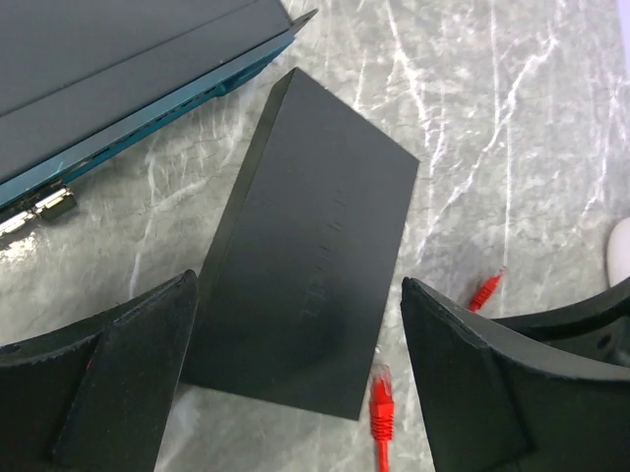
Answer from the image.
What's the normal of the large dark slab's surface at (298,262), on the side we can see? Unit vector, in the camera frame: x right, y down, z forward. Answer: x=0.56, y=-0.11, z=-0.82
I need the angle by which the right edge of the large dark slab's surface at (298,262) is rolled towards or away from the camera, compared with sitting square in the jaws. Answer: away by 34°
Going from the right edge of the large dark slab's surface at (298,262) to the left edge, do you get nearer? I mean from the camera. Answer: yes
